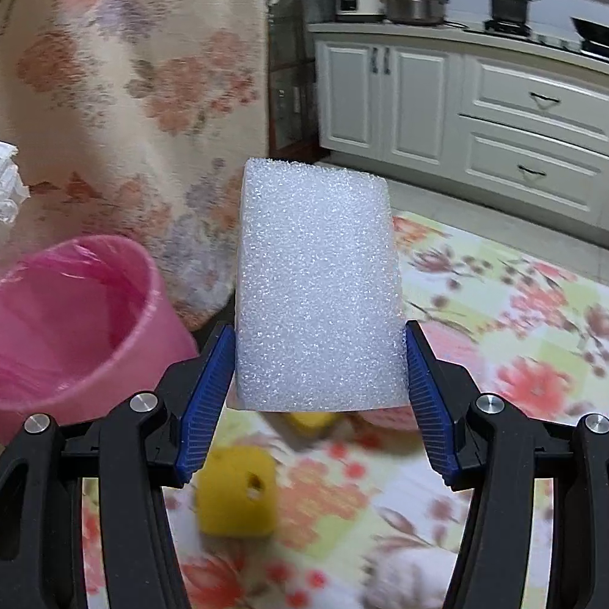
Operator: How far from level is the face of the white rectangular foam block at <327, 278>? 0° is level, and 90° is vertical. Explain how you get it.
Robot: Normal (right, down, forward): [0.27, -0.27, -0.92]
Up: [-0.08, -0.70, -0.71]
Result: 35 deg
